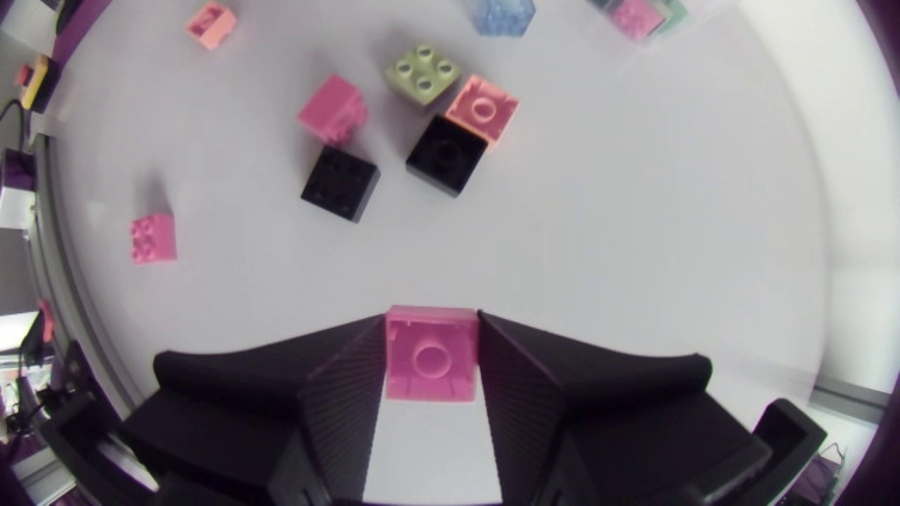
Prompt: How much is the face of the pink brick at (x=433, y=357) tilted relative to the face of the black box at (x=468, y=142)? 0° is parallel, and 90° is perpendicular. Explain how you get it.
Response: Normal (right, down, forward): (0.03, 0.11, -0.99)
Other normal: (0.03, 0.06, -1.00)
Result: 3 degrees

